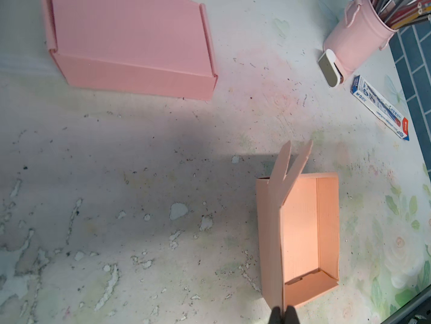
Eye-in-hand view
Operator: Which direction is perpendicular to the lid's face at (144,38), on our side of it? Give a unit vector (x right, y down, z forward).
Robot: x=0.20, y=-0.34, z=-0.92
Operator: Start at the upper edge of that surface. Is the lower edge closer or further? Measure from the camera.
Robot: Closer
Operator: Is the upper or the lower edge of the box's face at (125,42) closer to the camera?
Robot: Lower
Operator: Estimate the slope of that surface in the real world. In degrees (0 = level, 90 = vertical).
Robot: 0 degrees
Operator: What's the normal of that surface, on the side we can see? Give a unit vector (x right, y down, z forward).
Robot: x=0.20, y=-0.34, z=-0.92
